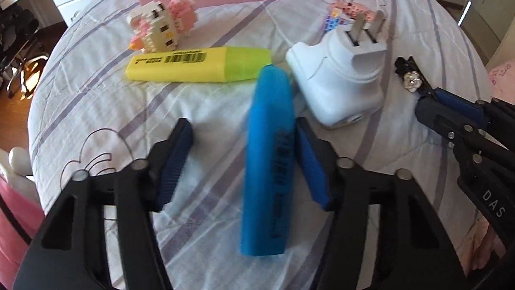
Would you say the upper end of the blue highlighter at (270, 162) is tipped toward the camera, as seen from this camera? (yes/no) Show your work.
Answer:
Ends: upper (273, 65); lower (262, 256)
Axis, lower to upper (right, down, forward): [0.06, -0.96, 0.26]
Result: no
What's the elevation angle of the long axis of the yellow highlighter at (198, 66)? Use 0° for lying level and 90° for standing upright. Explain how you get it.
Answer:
Ends: right (272, 63); left (124, 69)
Axis, left to right (right, down, forward): [1.00, -0.02, -0.01]
Up: [0.04, -0.36, -0.93]
Result: 3°
